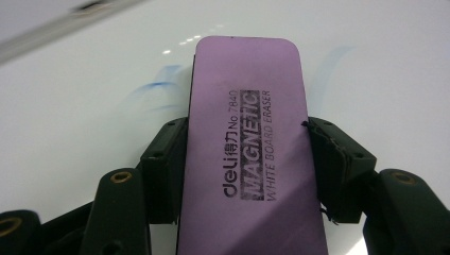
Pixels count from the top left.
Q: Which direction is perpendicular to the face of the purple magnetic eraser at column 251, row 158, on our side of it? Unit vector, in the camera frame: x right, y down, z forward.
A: [0.06, -0.36, -0.93]
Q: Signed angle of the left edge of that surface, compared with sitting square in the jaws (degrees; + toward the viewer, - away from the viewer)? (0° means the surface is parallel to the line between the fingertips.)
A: 3
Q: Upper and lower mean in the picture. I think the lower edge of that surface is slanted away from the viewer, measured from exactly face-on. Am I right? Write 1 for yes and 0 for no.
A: 0
